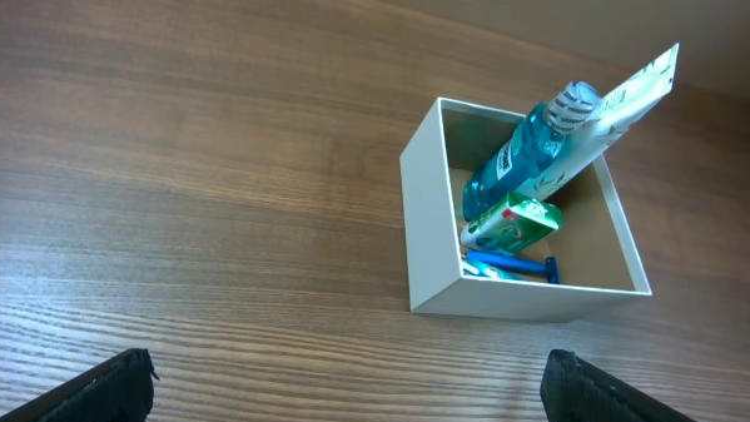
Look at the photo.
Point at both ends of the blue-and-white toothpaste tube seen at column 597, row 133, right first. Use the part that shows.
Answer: column 684, row 48 and column 528, row 201
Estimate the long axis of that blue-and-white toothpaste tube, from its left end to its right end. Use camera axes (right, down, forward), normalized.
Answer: (0.49, -0.69, -0.53)
